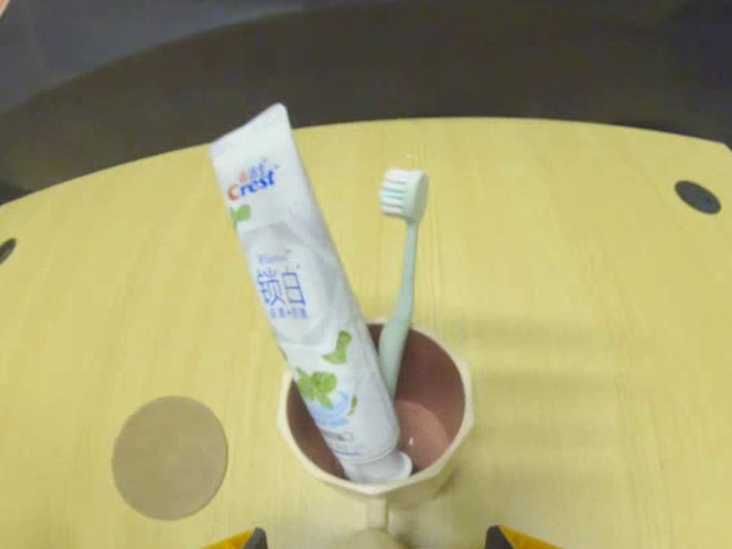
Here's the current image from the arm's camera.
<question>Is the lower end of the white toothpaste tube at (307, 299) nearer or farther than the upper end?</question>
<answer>Farther.</answer>
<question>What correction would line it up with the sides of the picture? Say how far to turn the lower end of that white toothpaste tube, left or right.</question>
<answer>Turn it 21 degrees left.</answer>
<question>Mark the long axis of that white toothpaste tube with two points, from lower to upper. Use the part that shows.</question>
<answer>(382, 484) and (240, 114)</answer>
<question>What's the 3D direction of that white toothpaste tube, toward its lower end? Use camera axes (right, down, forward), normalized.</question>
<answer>x=0.29, y=0.95, z=0.13</answer>
